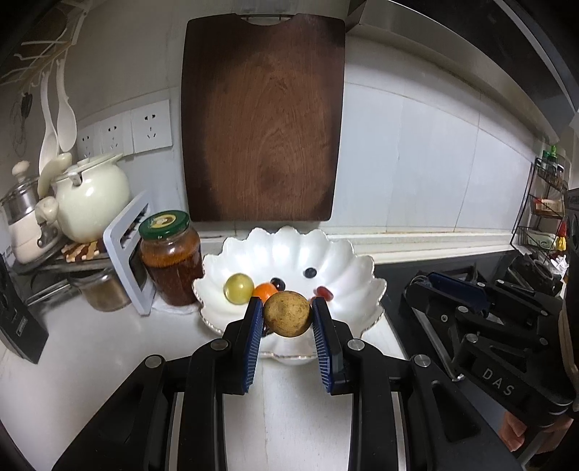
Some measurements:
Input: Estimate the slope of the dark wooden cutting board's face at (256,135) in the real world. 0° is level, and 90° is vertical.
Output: 88 deg
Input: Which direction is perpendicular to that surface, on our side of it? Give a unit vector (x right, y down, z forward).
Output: (0.09, 0.48, -0.87)
